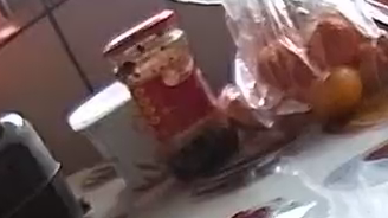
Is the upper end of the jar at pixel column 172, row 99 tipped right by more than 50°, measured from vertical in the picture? nope
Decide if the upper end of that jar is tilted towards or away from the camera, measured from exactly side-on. towards
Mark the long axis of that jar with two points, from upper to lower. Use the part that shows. column 135, row 26 and column 210, row 172
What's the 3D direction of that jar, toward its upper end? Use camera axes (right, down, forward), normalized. (-0.46, -0.86, -0.21)
